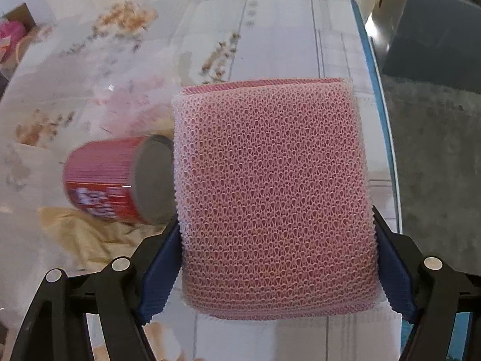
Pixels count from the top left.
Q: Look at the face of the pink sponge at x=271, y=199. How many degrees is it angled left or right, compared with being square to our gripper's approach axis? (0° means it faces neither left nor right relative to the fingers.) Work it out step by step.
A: Normal (right, down, forward): [-0.13, -0.07, -0.99]
Fingers: [0.14, -0.38, 0.91]
Result: Right by 1 deg.
